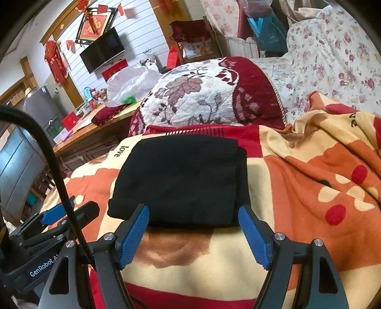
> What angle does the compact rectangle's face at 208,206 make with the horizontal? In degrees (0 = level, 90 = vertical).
13 degrees
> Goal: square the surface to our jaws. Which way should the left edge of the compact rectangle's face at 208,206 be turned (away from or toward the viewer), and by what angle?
turn it 14 degrees toward the viewer
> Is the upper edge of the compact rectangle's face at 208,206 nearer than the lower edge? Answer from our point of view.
no
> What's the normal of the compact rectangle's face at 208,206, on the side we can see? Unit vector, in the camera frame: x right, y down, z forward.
[-0.25, -0.54, -0.81]
